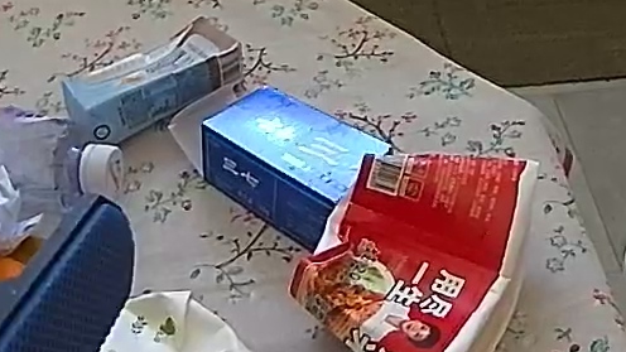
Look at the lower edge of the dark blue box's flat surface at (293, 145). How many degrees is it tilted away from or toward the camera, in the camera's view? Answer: Toward the camera by 50 degrees
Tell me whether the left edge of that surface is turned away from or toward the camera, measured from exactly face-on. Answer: Away from the camera
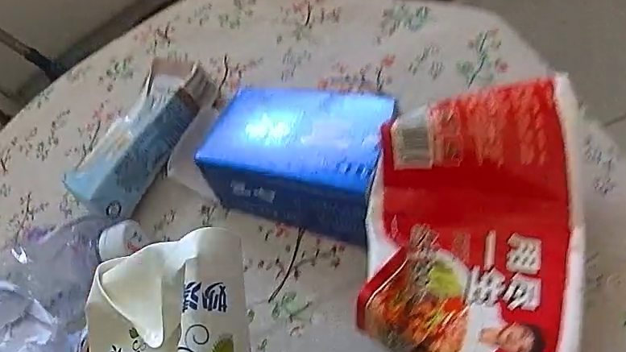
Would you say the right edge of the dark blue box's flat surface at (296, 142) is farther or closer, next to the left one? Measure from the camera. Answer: Closer
